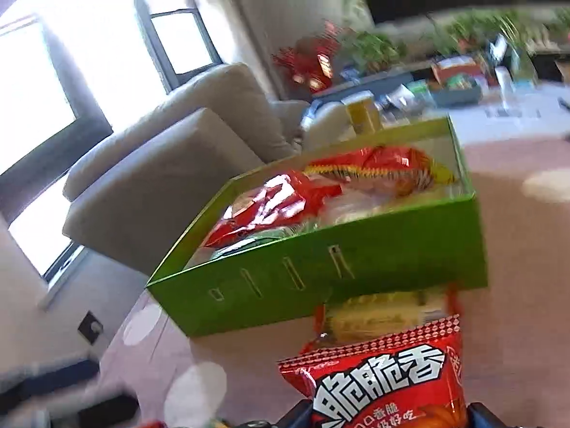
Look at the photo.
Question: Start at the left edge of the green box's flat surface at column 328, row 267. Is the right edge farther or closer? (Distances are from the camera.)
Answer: Closer.

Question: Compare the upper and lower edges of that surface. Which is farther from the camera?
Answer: Lower.

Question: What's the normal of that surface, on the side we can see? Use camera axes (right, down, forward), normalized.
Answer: (-0.30, 0.47, -0.83)

